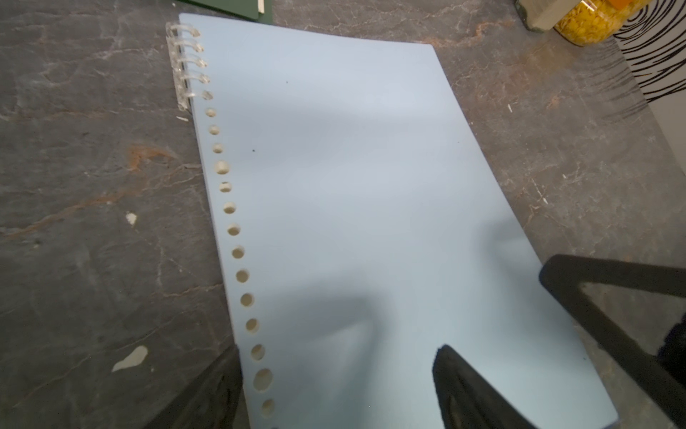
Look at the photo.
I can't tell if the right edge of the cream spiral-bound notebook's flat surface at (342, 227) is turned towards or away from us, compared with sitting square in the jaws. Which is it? away from us
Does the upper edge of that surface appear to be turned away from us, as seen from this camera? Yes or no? yes
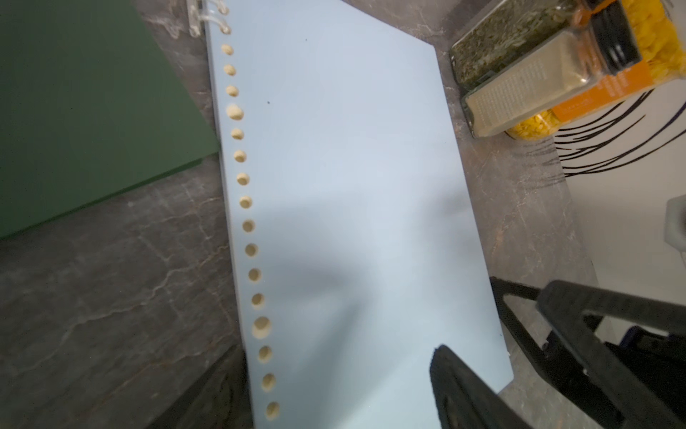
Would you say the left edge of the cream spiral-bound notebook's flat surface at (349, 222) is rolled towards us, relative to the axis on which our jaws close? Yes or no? yes
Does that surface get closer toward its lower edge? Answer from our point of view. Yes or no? yes
